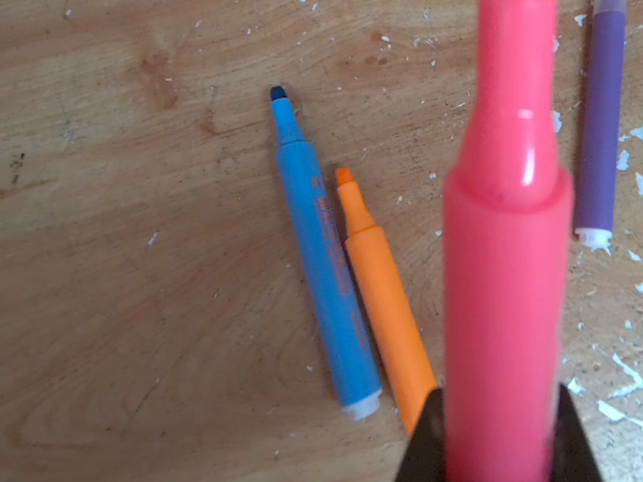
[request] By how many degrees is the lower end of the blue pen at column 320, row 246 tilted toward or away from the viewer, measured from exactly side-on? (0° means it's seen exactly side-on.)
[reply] toward by 8°
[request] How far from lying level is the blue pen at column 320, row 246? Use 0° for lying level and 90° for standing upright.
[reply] 0°
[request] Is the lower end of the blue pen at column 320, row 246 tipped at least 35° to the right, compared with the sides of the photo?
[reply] no
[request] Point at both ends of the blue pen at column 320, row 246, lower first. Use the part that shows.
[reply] column 365, row 416 and column 277, row 86
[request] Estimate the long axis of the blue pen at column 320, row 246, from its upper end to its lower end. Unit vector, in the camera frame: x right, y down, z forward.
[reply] [0.29, 0.95, -0.13]
